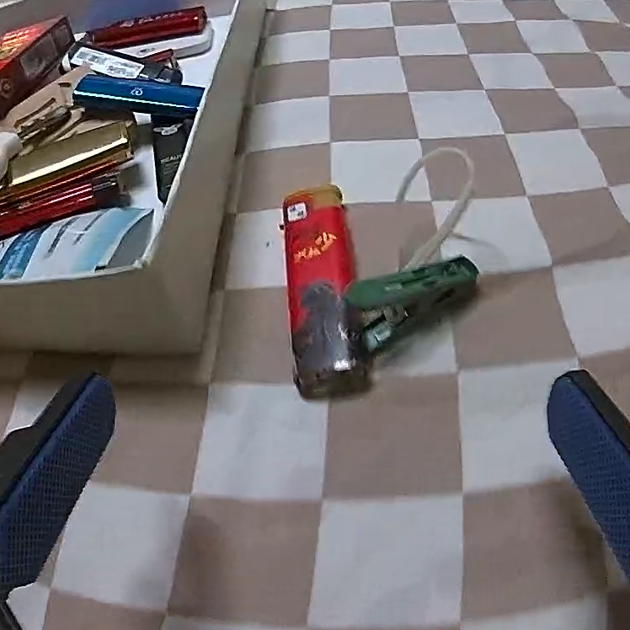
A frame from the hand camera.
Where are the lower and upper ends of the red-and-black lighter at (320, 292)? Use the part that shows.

(330, 397) and (311, 186)

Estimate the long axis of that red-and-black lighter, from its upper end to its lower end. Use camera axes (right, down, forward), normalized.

x=0.07, y=0.85, z=-0.52

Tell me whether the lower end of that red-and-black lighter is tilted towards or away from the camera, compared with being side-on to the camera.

towards

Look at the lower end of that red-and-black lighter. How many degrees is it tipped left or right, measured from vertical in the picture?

5 degrees right

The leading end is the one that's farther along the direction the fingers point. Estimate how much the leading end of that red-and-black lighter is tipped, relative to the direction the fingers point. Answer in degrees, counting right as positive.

-6

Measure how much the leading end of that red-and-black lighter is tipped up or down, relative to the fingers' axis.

34 degrees up

